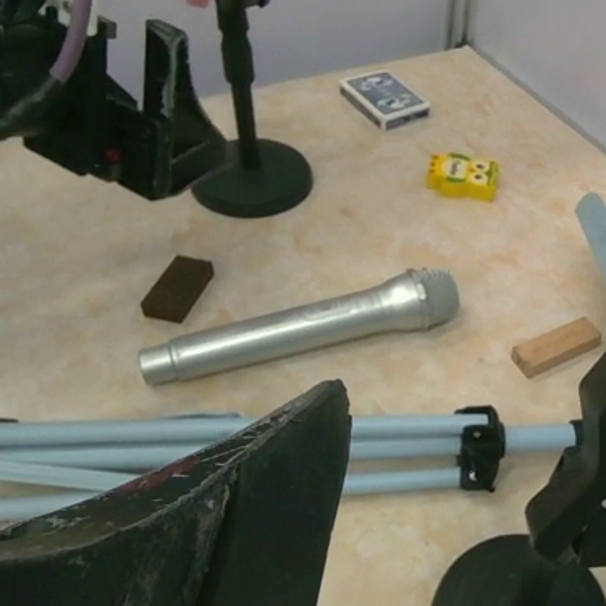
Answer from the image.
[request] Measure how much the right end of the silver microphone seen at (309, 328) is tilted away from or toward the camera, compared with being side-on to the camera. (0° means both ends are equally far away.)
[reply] away from the camera by 3°
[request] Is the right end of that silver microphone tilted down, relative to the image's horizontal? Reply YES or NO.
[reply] NO
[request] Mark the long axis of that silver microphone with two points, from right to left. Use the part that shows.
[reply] (457, 290) and (141, 371)
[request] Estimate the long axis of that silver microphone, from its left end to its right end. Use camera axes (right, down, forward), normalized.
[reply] [0.97, -0.25, 0.06]
